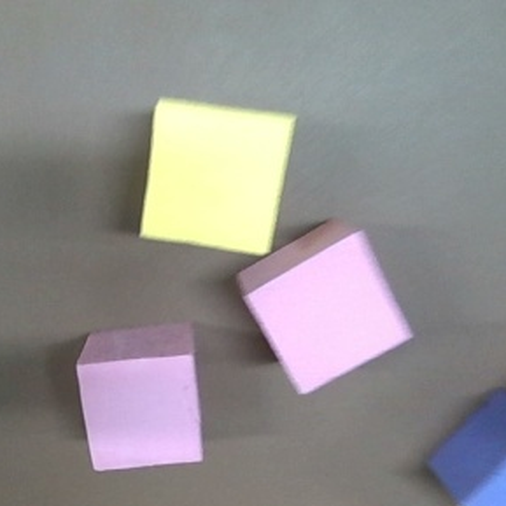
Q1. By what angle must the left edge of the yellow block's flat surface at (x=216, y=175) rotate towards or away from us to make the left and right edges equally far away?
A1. 0°

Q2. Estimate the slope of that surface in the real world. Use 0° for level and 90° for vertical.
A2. 2°

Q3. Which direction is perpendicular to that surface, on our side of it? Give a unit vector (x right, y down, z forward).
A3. (0.06, 0.21, -0.98)

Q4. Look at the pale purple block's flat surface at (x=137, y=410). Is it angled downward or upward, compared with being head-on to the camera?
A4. Down

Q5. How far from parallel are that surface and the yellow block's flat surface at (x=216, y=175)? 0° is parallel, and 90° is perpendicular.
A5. 3°

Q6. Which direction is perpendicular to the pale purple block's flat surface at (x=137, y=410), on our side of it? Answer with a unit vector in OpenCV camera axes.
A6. (0.07, 0.17, -0.98)

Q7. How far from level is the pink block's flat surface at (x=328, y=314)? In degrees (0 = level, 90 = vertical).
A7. 1°

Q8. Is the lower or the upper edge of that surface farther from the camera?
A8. Lower

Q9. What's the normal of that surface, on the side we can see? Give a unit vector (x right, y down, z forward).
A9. (0.05, 0.17, -0.98)

